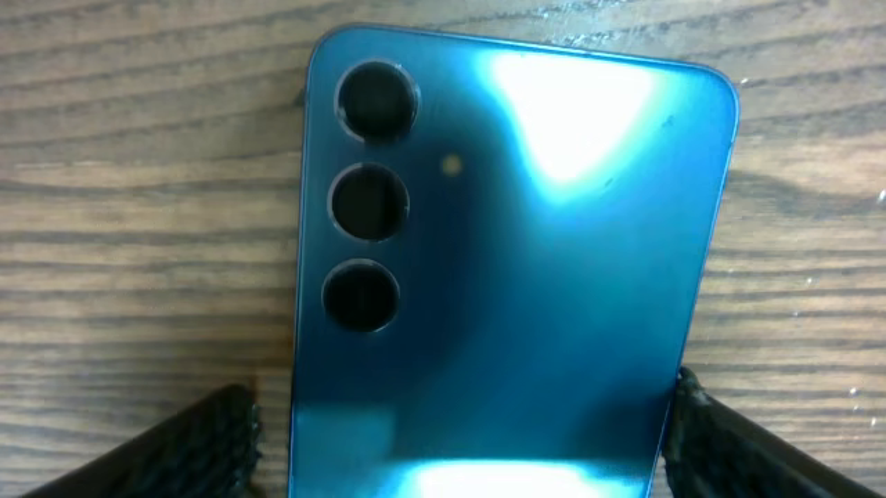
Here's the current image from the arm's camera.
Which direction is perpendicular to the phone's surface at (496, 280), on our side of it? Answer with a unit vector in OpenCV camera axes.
(0.03, 0.19, -0.98)
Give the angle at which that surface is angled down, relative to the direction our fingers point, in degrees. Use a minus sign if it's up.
-15
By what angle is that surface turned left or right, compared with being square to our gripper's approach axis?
2° right
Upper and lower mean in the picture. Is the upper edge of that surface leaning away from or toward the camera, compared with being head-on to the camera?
Toward
